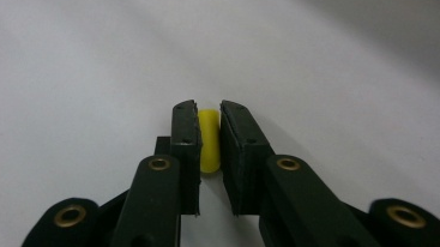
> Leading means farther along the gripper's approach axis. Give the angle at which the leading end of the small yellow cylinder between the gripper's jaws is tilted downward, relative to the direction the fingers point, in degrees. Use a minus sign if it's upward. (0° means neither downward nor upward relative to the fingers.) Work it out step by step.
Ends: upper x=210, y=109; lower x=210, y=172
Axis, lower to upper (right, down, forward): (-0.02, -0.92, 0.39)
Fingers: (-0.13, -0.37, 0.92)
Result: -46
